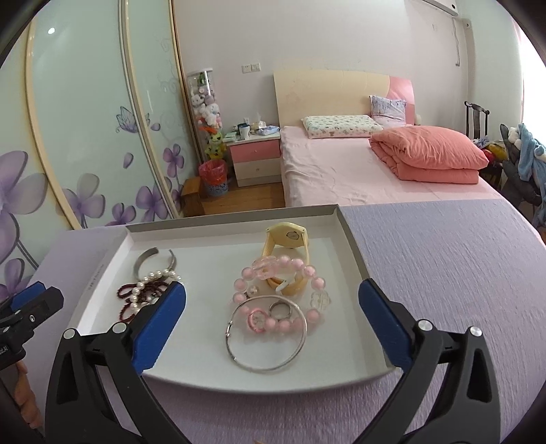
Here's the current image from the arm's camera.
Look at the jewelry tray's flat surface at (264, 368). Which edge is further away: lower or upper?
Upper.
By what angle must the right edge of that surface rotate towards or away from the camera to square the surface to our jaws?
Turn it away from the camera by 7 degrees.
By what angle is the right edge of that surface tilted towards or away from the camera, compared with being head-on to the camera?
Towards by 9 degrees.
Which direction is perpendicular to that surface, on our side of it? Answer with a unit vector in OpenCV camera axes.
x=-0.12, y=-0.78, z=-0.61
